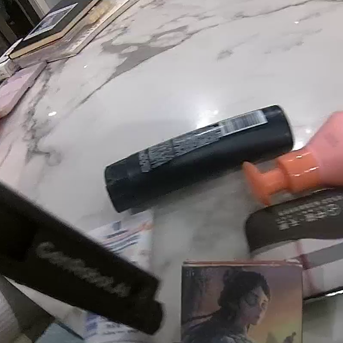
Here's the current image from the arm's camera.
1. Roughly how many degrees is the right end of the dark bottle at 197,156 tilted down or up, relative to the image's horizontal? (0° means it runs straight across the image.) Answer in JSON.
{"direction": "up", "degrees": 21}
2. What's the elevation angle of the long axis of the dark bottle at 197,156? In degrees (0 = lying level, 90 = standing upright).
1 degree
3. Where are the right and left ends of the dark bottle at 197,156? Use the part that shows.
289,124 and 109,195
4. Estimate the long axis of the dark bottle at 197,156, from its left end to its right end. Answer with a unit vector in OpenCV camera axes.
(0.91, -0.38, -0.17)
